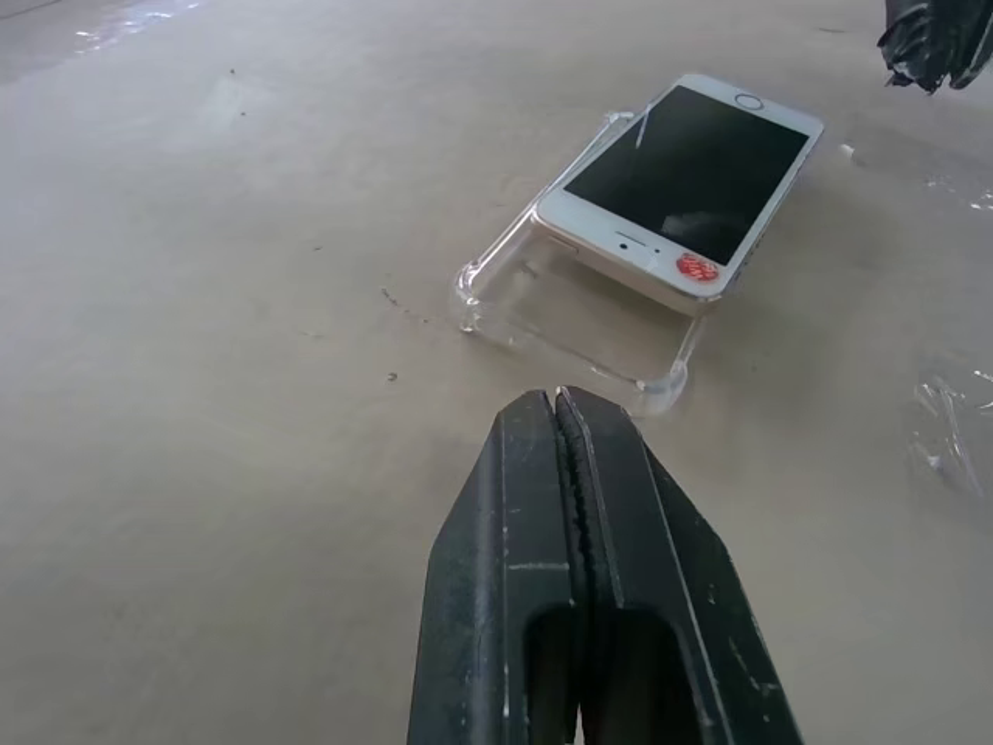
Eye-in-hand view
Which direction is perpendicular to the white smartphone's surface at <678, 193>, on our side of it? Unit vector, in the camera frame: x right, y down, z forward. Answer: [0.12, -0.59, -0.80]
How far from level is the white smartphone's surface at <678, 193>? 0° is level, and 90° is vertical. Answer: 2 deg
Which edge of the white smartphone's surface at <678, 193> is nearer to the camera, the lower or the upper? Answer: lower
